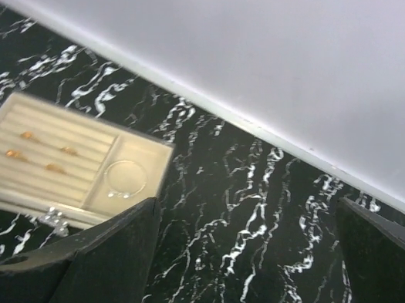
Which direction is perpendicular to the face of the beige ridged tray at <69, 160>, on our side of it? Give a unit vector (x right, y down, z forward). (0.25, -0.33, -0.91)
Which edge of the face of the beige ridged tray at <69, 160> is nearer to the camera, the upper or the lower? The lower edge
